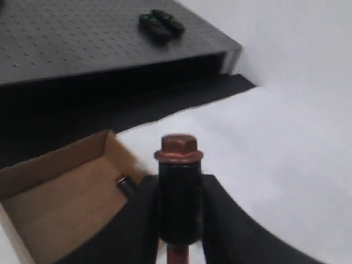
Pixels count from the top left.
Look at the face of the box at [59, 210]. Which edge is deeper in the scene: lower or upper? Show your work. Normal (right, down, forward): x=0.27, y=-0.61, z=-0.74
Result: upper
